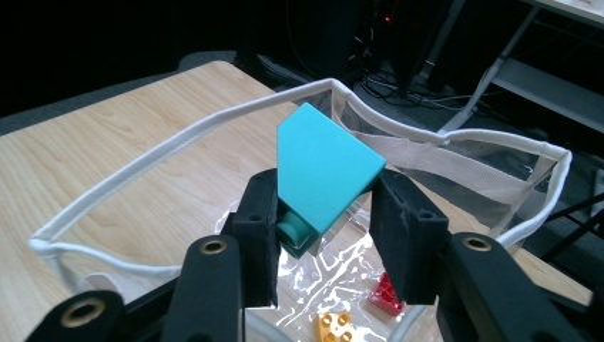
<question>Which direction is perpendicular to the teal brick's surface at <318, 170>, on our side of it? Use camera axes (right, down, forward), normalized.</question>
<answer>x=-0.01, y=-0.47, z=-0.88</answer>
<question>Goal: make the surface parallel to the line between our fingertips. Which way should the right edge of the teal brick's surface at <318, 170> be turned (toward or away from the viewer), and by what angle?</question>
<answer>Turn it away from the viewer by 1°</answer>
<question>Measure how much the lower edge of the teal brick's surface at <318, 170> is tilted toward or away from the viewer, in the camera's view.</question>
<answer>Toward by 28°</answer>
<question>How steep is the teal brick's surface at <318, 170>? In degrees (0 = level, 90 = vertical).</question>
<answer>18°</answer>
